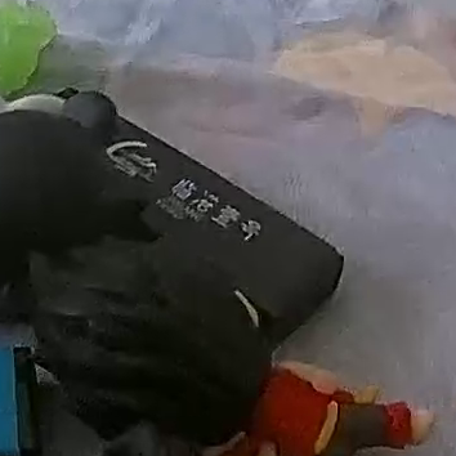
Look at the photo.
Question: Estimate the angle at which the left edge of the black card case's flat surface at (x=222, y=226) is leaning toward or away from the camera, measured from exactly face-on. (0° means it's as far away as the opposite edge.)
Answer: 4° toward the camera

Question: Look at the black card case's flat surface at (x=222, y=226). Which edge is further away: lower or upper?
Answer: The upper edge

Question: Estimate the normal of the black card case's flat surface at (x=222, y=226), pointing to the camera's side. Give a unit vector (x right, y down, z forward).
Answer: (0.06, -0.69, -0.73)

